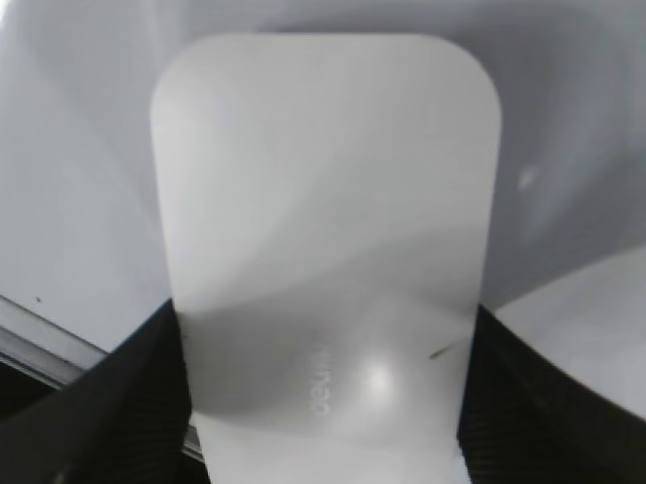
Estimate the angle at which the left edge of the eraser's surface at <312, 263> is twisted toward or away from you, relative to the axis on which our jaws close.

away from me by 5°

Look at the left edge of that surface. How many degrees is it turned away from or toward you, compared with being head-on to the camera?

away from me by 6°

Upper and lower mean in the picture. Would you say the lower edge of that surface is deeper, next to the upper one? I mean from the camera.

yep

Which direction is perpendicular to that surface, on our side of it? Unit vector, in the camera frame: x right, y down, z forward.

x=-0.07, y=0.41, z=-0.91

